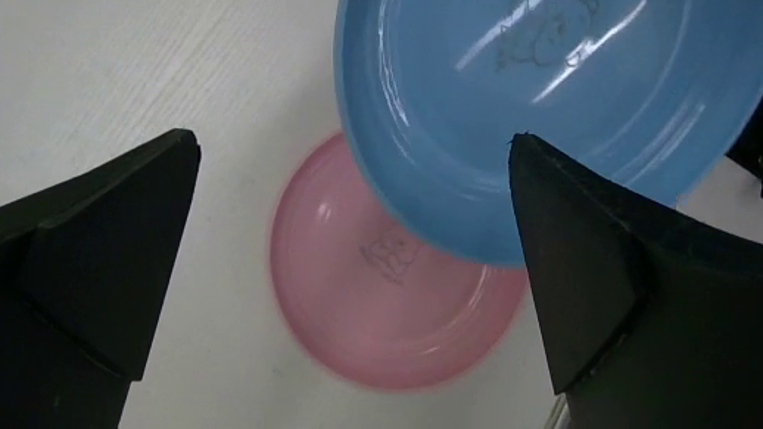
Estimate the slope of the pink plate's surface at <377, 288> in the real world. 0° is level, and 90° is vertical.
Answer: 2°.
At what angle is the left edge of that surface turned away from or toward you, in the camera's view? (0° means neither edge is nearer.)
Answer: 9° toward.
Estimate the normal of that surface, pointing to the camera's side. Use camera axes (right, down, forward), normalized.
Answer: (0.15, 0.02, -0.99)
